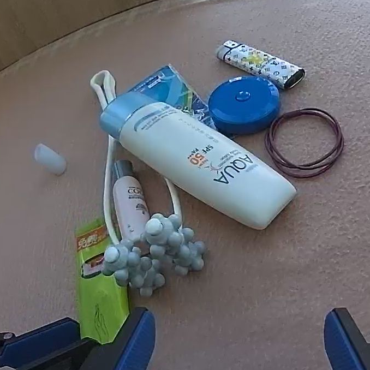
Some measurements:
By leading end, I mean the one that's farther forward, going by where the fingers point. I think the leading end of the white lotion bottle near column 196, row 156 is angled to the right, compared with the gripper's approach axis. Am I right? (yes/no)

No

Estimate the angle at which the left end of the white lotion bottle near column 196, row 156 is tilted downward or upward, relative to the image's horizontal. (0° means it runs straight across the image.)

34° up

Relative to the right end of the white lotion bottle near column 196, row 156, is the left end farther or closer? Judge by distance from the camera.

Farther

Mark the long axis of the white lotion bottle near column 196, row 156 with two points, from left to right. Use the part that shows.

column 110, row 99 and column 282, row 214

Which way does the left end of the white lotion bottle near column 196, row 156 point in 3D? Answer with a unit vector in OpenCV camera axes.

[-0.71, -0.52, 0.48]

